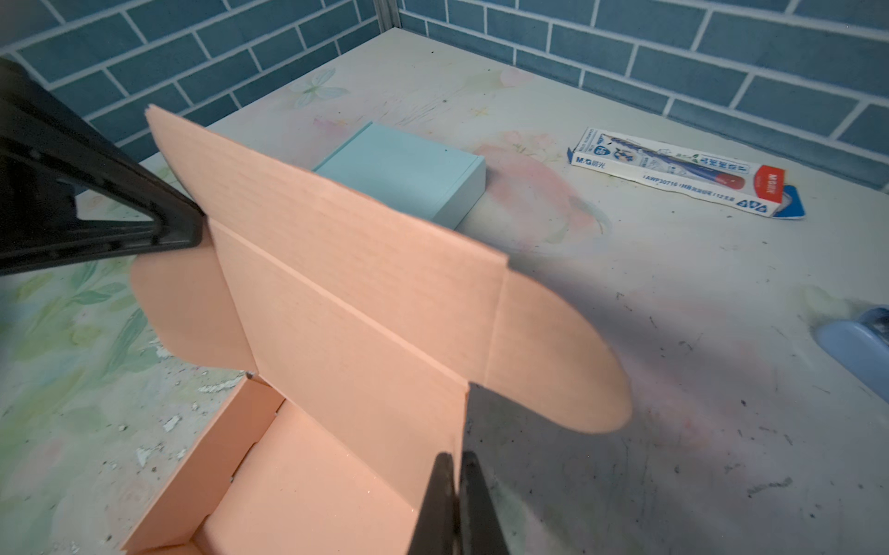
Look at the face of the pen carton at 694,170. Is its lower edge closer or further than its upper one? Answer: closer
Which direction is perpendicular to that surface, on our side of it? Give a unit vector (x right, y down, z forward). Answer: [-0.11, -0.61, -0.78]
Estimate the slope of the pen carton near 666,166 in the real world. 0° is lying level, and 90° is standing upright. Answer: 0 degrees
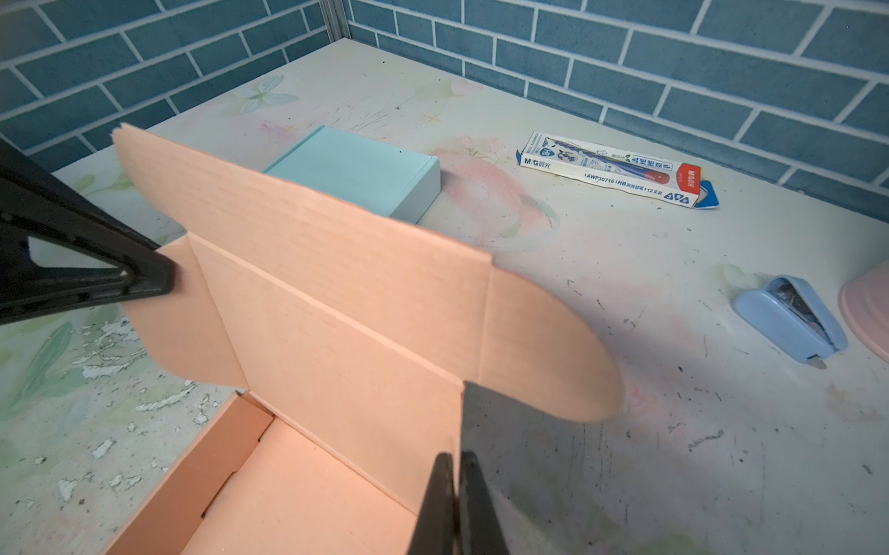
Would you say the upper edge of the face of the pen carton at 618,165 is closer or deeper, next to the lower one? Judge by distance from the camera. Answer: deeper
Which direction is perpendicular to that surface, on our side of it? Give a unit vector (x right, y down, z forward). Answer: [-0.05, -0.63, -0.77]
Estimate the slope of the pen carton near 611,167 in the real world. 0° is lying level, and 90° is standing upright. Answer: 0 degrees
